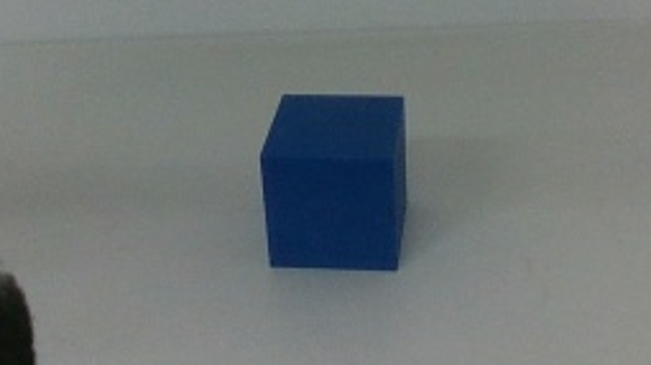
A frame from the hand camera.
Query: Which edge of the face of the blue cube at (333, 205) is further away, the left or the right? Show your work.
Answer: Normal (right, down, forward): x=-0.13, y=0.59, z=-0.80
Result: Left.
